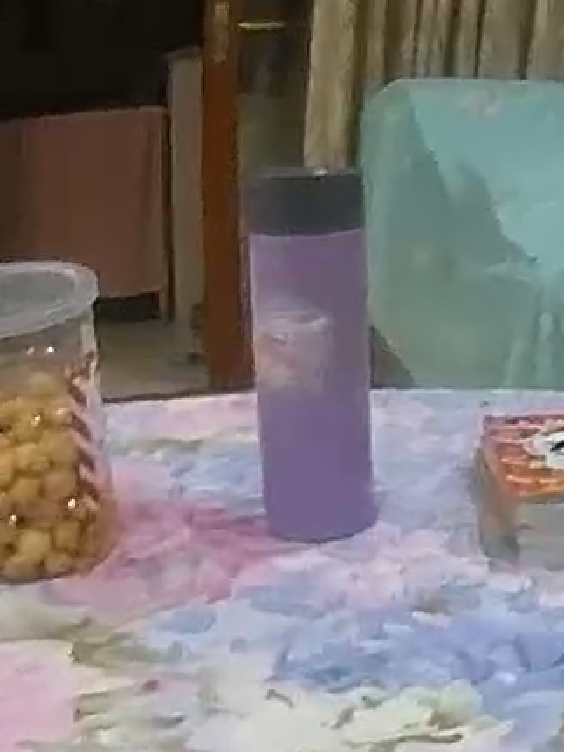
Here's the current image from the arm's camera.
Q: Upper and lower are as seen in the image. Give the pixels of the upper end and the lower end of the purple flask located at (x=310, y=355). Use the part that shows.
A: (x=301, y=169) and (x=326, y=541)
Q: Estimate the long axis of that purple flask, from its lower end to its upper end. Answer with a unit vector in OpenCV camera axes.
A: [-0.08, -0.97, -0.21]
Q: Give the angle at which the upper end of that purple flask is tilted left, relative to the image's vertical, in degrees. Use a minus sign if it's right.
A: 4
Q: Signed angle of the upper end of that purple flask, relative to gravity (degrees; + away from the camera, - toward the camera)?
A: 0
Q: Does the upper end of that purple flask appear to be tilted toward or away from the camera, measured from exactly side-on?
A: Toward the camera
